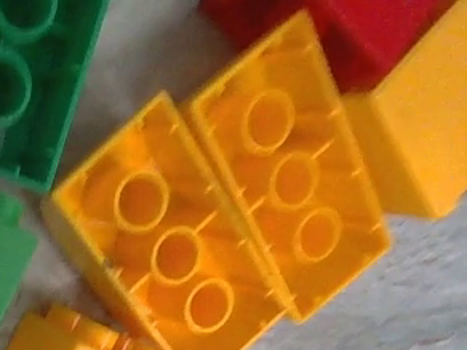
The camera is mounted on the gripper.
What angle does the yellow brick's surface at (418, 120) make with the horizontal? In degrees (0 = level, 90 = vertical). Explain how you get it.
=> Normal (right, down, forward): (0.59, 0.07, -0.80)
Up: (0.61, 0.06, -0.79)
Result: 1°
